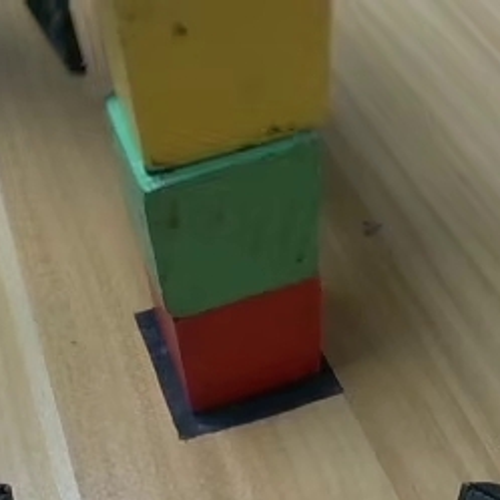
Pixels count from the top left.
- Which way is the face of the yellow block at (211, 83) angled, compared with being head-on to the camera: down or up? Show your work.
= Normal (right, down, forward): [0.30, 0.59, -0.75]
Result: Down
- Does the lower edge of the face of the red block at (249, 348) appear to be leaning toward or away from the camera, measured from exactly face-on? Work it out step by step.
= Normal (right, down, forward): [0.34, 0.55, -0.76]
Result: Away
